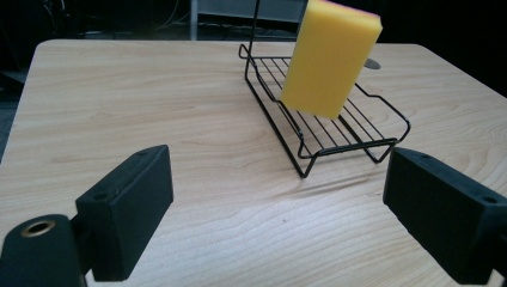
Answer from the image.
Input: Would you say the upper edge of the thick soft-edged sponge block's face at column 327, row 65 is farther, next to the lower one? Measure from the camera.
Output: no
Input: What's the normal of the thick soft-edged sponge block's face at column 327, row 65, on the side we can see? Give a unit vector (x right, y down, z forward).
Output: x=-0.15, y=0.65, z=-0.74
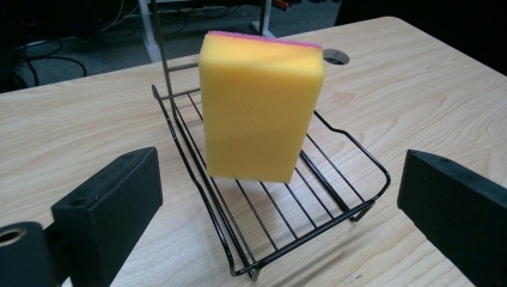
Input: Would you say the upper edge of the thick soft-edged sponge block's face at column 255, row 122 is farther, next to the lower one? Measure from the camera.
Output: no
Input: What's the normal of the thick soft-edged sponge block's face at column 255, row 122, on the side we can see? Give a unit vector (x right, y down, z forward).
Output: x=-0.01, y=0.73, z=-0.68
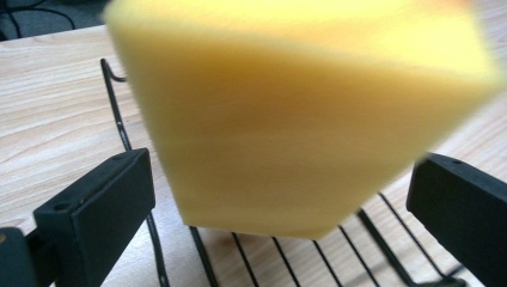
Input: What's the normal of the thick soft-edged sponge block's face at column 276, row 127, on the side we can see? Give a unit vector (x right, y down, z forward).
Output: x=-0.07, y=0.81, z=-0.58
